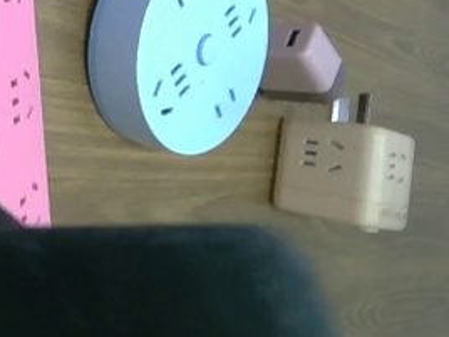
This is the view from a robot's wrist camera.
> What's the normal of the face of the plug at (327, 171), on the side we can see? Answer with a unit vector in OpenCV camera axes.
(-0.47, -0.10, -0.88)
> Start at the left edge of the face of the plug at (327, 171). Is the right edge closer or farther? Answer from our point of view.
Closer
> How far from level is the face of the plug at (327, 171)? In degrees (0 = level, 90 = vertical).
90 deg
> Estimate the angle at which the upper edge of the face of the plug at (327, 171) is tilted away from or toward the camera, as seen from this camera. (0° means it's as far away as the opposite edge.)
6 deg away
